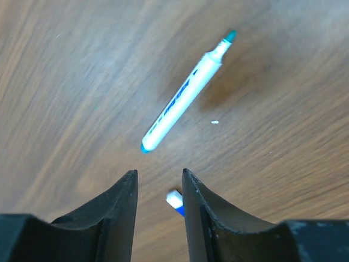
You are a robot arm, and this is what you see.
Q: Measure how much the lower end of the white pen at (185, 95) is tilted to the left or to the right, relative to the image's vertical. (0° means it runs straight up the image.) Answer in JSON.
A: {"direction": "left", "degrees": 38}
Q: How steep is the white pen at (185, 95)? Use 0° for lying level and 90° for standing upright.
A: 3°
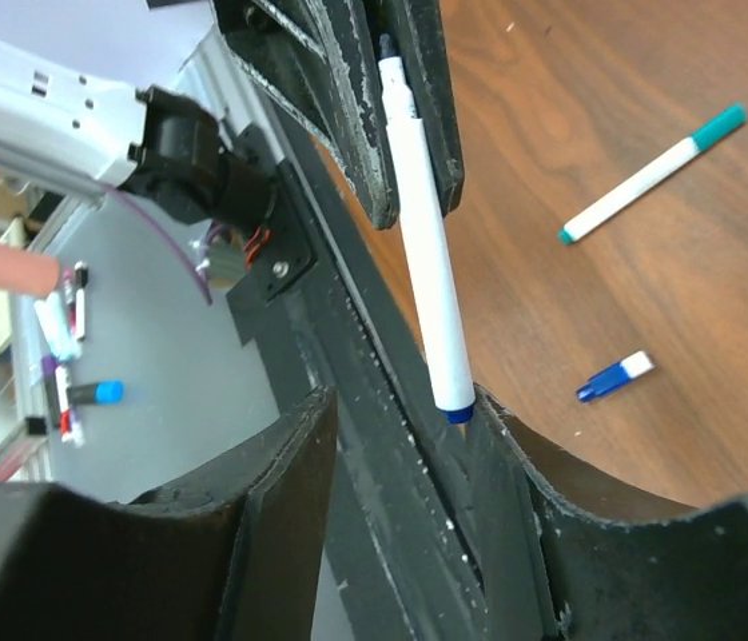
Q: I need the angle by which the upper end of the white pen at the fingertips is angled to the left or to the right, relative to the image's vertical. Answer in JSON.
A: {"direction": "left", "degrees": 10}
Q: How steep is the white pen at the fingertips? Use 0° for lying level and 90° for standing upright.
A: 31°
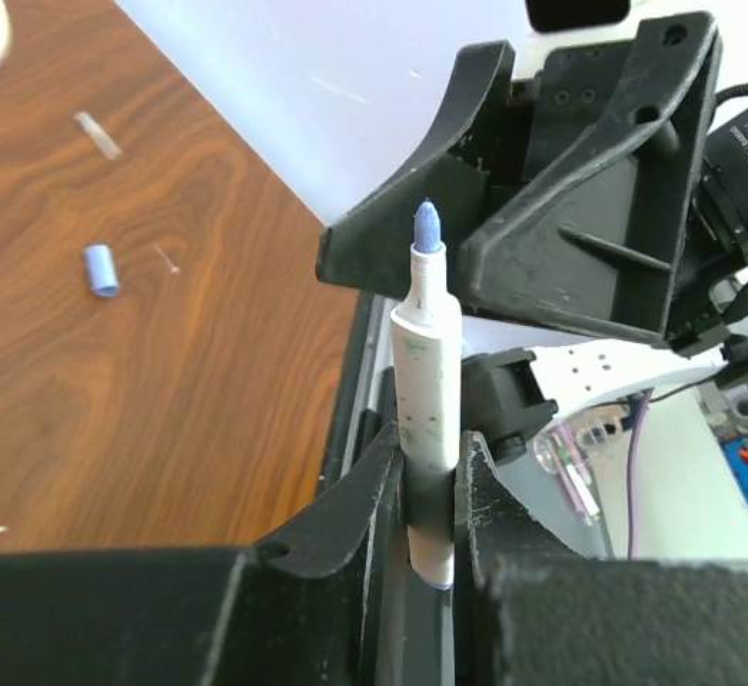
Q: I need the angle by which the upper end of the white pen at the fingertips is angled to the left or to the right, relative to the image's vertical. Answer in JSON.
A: {"direction": "none", "degrees": 0}
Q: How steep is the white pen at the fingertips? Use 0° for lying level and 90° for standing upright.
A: 38°
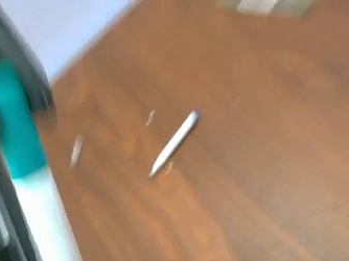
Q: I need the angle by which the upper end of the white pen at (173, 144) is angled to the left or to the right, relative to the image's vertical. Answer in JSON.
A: {"direction": "right", "degrees": 37}
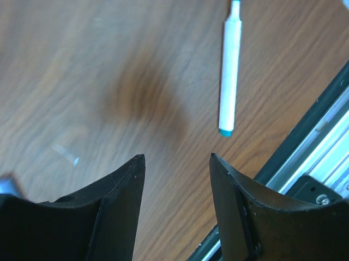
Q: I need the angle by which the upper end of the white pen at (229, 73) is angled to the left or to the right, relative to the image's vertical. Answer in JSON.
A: {"direction": "right", "degrees": 4}
